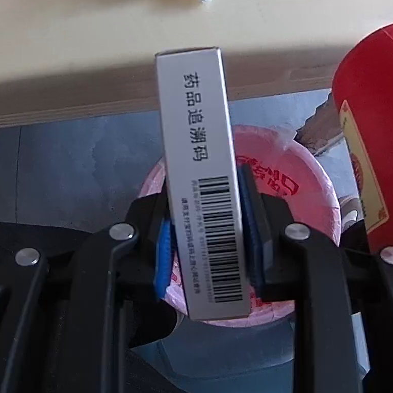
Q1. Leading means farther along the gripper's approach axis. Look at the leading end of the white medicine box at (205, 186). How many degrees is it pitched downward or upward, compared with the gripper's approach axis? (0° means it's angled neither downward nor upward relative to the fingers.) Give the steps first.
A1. Ends: upper (190, 49); lower (221, 320)
Axis, lower to upper (right, down, forward): x=-0.11, y=-0.98, z=-0.17
Fingers: x=0.03, y=-0.55, z=0.84
Result: up by 67 degrees

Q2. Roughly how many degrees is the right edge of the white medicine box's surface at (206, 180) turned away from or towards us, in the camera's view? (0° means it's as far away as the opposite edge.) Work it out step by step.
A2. Normal (right, down, forward): x=-0.07, y=0.18, z=-0.98
Result: towards by 2 degrees

